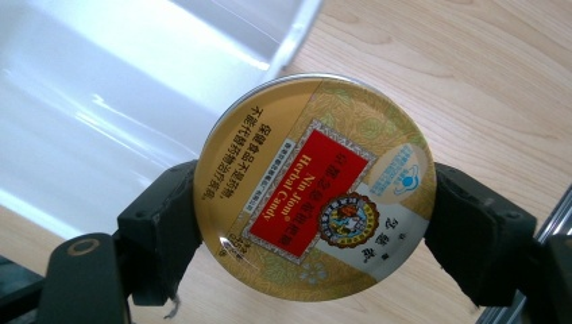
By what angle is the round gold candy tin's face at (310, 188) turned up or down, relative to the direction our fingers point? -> 0°
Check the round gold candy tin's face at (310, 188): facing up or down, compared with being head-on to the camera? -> down
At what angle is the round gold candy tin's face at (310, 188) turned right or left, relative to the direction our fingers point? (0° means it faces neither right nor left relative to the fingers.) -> 0°
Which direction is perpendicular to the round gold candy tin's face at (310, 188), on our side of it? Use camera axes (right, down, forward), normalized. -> x=0.01, y=0.30, z=-0.95
